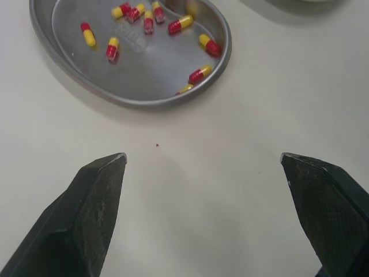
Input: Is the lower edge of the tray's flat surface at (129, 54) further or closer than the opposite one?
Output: closer
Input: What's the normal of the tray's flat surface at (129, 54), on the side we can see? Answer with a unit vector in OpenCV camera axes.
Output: x=0.00, y=-0.25, z=-0.97
